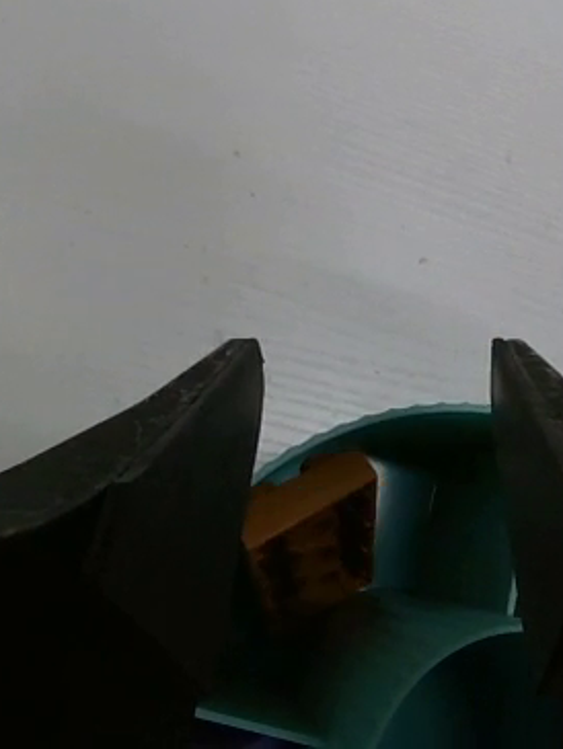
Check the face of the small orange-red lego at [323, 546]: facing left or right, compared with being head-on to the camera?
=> right
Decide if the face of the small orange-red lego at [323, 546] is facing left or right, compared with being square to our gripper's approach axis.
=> right
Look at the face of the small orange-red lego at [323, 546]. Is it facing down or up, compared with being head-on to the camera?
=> down
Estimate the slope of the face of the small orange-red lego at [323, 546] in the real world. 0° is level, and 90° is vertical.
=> 54°
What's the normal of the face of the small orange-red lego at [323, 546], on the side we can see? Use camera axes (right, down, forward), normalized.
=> x=0.42, y=0.62, z=-0.67
